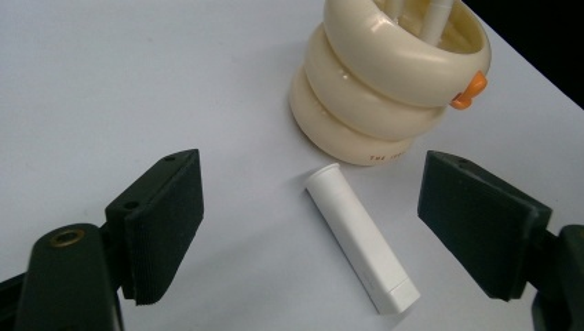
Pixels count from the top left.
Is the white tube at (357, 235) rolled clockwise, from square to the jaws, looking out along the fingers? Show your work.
Ends: upper (319, 170); lower (401, 311)
Axis, lower to upper (right, down, forward): x=-0.47, y=-0.85, z=0.25
Fingers: x=0.00, y=-0.32, z=0.95
Result: No.
